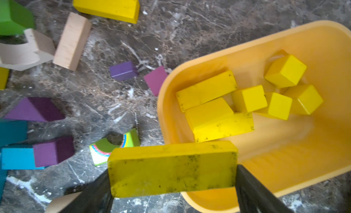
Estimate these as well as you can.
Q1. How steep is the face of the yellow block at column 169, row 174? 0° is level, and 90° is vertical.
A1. 11 degrees

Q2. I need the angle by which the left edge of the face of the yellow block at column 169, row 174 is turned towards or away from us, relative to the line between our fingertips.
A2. 5 degrees towards us

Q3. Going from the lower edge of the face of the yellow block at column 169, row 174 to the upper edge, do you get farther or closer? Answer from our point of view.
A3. closer

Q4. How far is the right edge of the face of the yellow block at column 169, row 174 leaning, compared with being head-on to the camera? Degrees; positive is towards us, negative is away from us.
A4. -4

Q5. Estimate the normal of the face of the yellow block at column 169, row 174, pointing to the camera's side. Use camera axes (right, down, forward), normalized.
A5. x=0.09, y=0.21, z=-0.97

